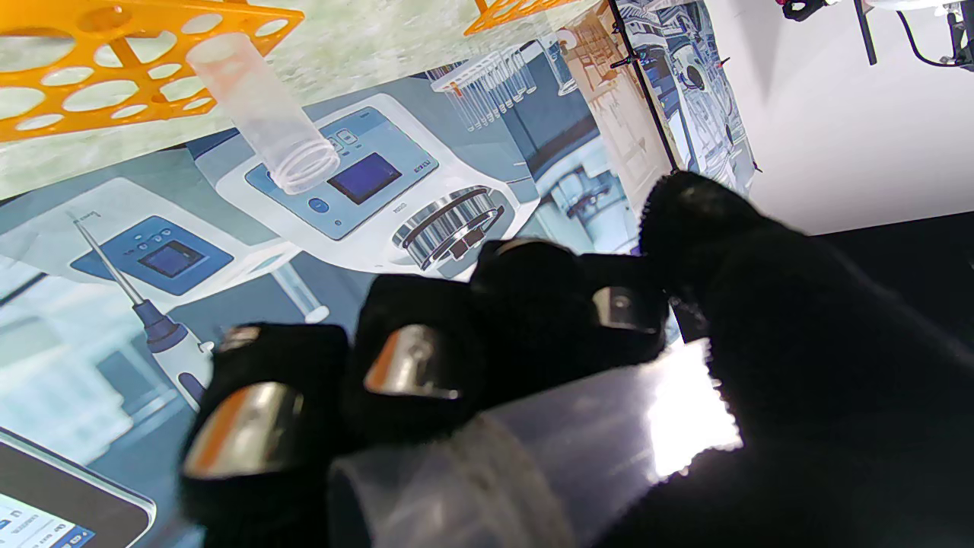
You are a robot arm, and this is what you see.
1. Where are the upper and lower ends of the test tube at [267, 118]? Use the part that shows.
[206, 39] and [317, 185]
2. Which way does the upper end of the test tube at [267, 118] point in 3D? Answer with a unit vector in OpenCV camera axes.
[-0.59, -0.80, -0.10]
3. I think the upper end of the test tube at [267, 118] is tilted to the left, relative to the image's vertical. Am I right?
Yes
